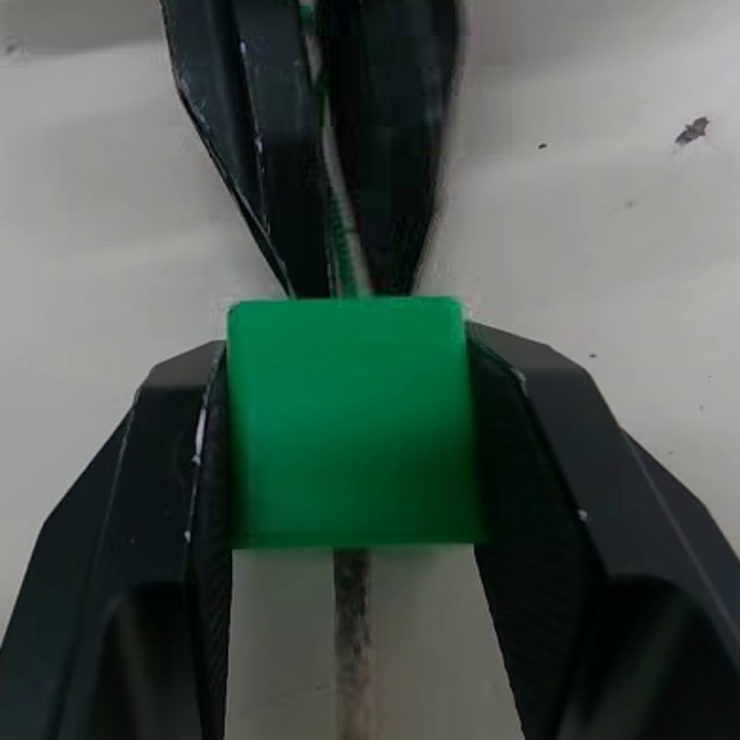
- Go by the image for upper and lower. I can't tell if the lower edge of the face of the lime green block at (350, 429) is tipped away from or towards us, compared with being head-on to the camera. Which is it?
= towards
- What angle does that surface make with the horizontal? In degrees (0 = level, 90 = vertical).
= 2 degrees
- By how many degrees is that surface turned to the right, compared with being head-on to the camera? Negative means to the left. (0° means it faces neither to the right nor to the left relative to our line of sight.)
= 2
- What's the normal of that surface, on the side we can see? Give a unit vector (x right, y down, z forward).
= x=0.06, y=-0.25, z=-0.97
